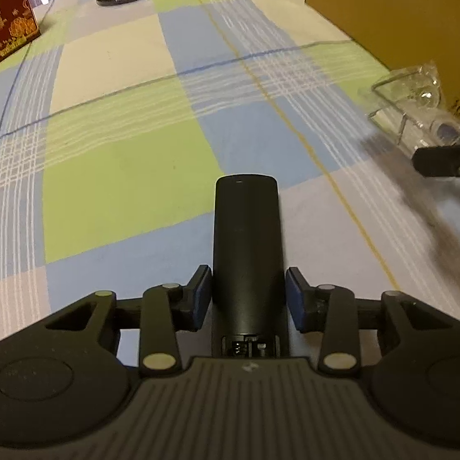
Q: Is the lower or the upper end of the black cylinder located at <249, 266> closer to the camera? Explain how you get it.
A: Ends: upper <246, 174>; lower <252, 358>
Axis, lower to upper (right, down, forward): [0.00, -0.88, 0.47]
Result: lower
